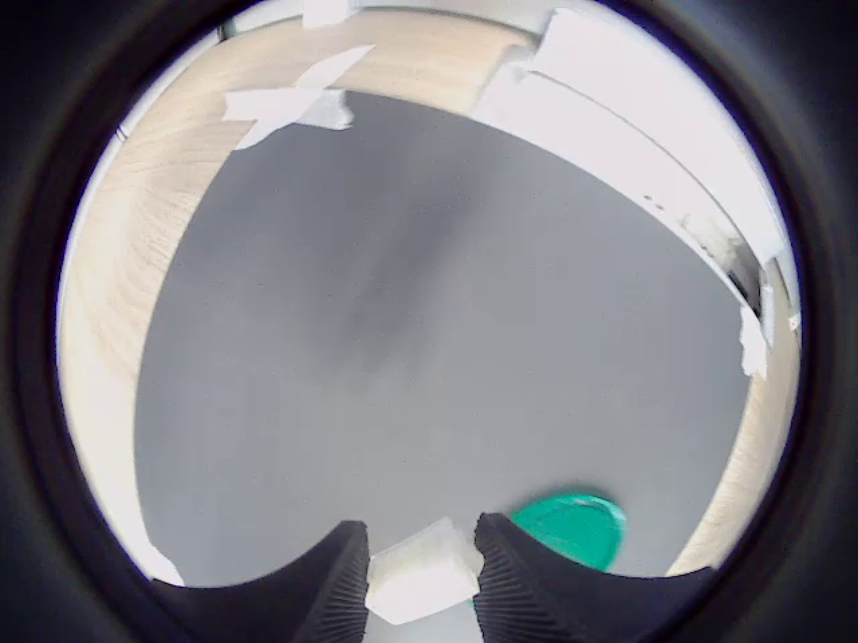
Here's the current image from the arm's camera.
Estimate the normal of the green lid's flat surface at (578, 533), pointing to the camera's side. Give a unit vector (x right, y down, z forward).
(0.02, -0.11, -0.99)
